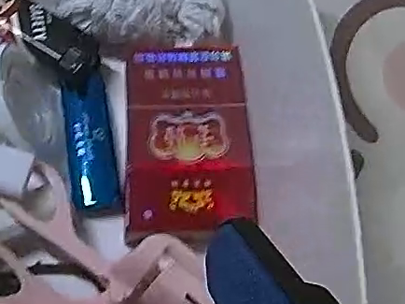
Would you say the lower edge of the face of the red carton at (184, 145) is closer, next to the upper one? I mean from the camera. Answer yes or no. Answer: Yes.
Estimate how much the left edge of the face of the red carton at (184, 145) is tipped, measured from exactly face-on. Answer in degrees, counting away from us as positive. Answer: -6
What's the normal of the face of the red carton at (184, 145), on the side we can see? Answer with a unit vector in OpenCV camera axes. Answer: x=0.13, y=-0.40, z=-0.91
